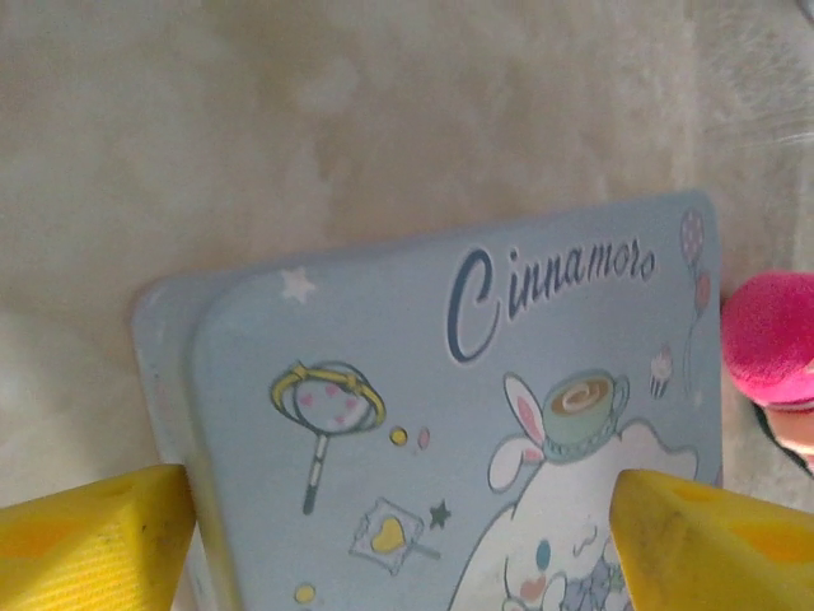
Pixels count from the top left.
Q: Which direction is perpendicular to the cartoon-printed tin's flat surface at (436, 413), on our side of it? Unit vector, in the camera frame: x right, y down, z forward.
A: (0.57, 0.04, -0.82)
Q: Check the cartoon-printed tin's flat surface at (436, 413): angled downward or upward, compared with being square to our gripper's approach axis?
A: Upward
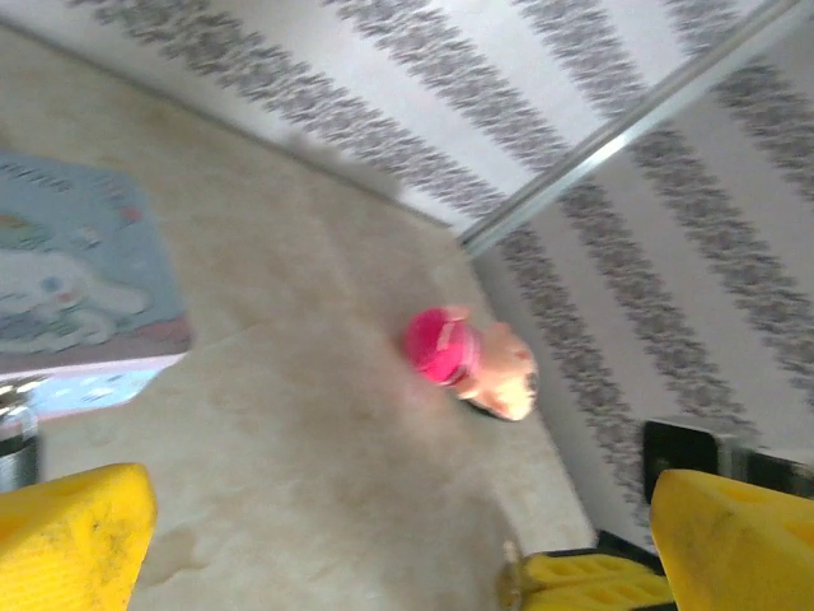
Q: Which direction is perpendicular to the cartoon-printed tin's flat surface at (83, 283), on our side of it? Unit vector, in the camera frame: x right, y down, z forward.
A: (0.72, -0.50, -0.49)
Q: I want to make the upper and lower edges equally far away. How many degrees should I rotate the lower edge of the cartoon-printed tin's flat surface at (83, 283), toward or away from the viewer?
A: Turn it away from the viewer by 34 deg
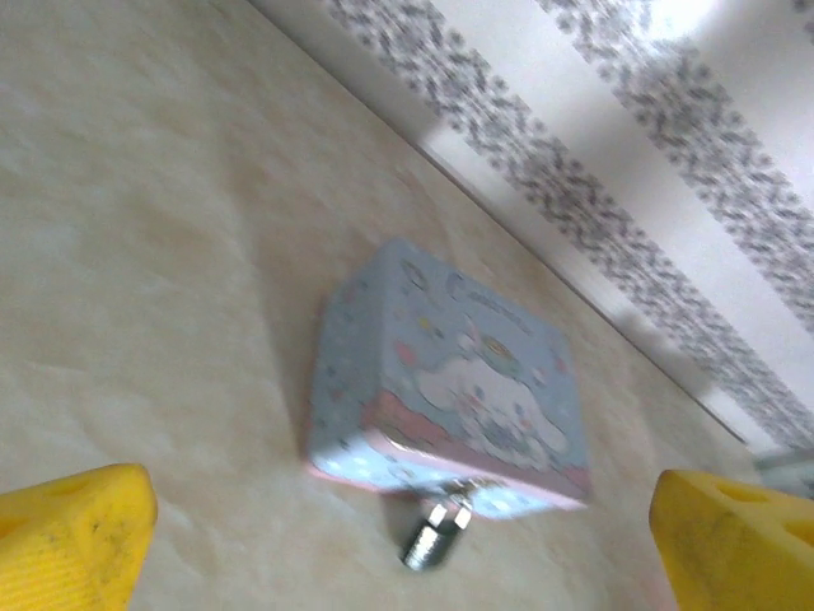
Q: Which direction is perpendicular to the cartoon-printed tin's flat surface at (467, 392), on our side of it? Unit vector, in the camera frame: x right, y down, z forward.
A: (0.65, -0.43, -0.63)
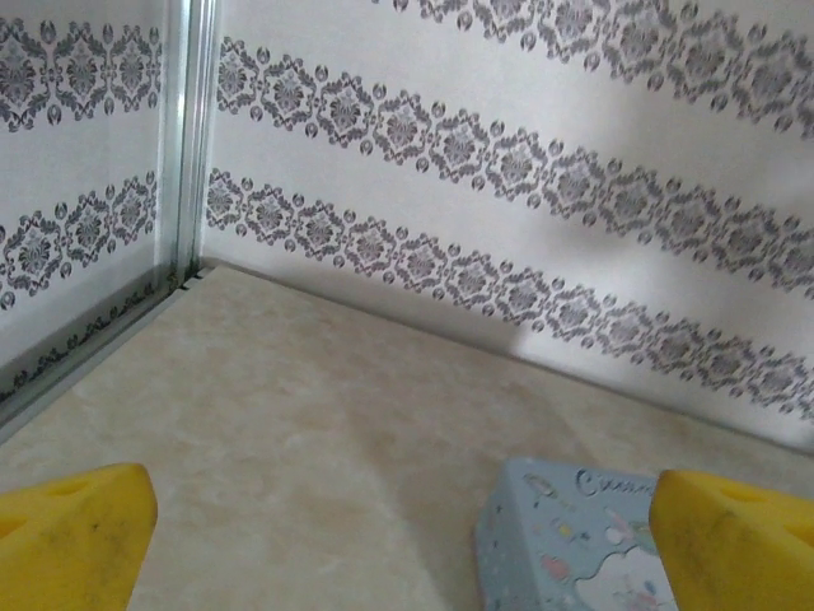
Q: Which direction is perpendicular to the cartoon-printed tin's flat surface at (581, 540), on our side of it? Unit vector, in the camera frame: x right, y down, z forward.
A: (0.26, -0.82, -0.50)
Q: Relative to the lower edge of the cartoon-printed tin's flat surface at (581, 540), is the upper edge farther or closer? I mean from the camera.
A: Farther
